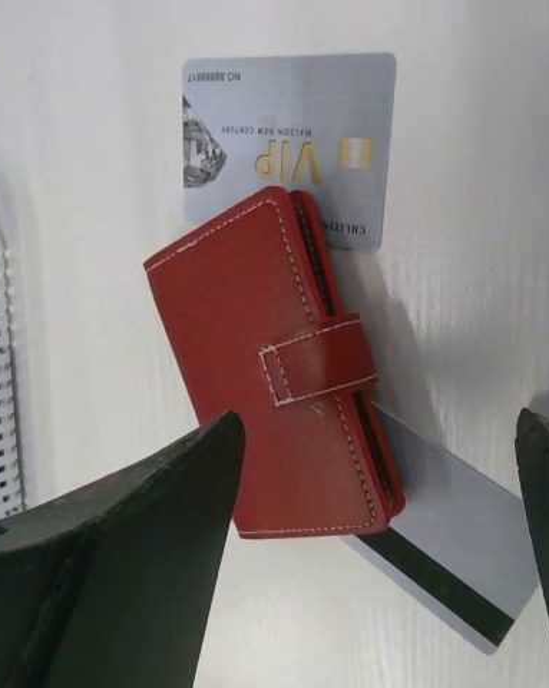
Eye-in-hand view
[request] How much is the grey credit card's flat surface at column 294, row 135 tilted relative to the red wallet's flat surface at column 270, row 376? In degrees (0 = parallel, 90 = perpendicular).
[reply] 1 degree
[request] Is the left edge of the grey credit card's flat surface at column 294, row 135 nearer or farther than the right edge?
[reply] farther
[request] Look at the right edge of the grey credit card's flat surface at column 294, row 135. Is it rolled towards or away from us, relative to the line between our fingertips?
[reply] towards
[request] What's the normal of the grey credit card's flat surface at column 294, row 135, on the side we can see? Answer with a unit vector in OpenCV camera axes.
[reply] x=-0.68, y=0.20, z=-0.71
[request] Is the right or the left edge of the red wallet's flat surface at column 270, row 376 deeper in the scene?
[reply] left
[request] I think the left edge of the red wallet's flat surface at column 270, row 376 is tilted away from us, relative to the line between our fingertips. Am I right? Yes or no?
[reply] yes
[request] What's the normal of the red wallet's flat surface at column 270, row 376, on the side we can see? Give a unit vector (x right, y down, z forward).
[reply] x=-0.67, y=0.19, z=-0.71
